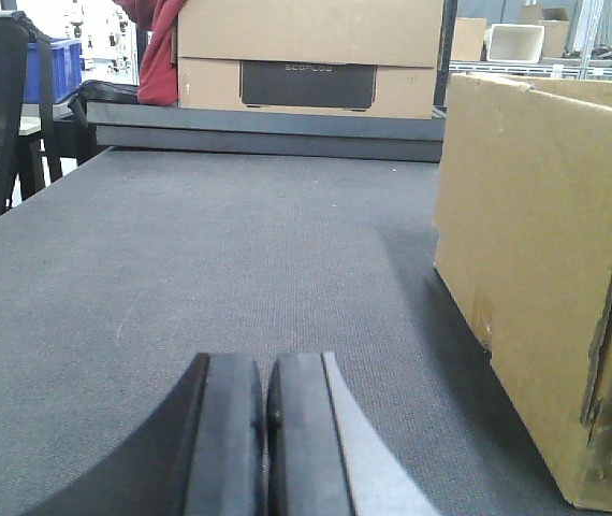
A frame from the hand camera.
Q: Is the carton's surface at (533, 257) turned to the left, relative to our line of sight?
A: Yes.
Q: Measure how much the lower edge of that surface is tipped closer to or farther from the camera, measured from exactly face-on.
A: 2 deg farther.
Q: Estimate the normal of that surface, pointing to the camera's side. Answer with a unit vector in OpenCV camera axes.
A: (-1.00, 0.01, -0.01)
